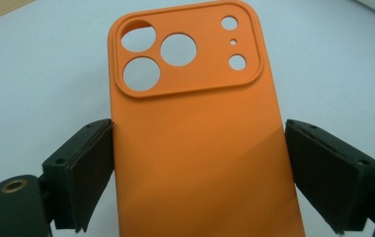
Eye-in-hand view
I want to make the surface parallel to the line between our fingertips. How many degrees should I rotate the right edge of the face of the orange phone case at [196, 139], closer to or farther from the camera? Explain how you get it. Normal (right, down, forward): [0.01, -0.11, -0.99]
Line between the fingertips: [1.00, 0.00, 0.06]
Result: turn it farther from the camera by 3 degrees
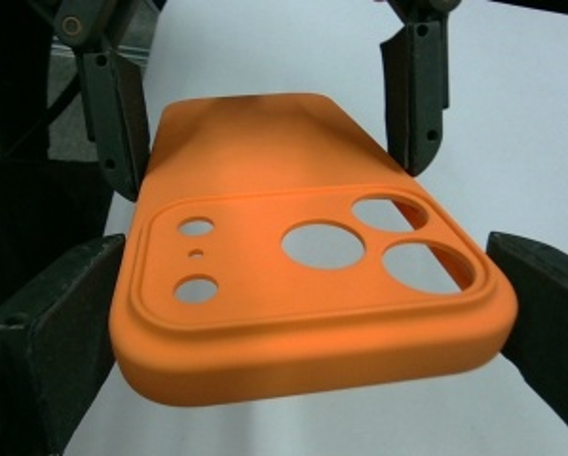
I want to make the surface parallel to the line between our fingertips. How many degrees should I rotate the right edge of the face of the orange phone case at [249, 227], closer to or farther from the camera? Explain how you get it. Normal (right, down, forward): [0.01, -0.83, -0.56]
Line between the fingertips: [1.00, 0.01, 0.04]
Result: turn it farther from the camera by 1 degree
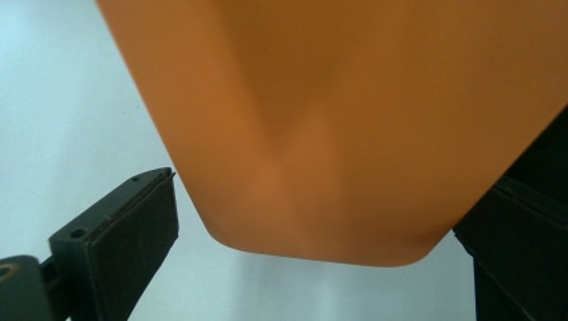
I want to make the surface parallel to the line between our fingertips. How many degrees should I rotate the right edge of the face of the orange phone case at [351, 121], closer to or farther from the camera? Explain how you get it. Normal (right, down, forward): [-0.12, 0.75, -0.65]
Line between the fingertips: [1.00, 0.00, 0.00]
Result: turn it farther from the camera by 7 degrees
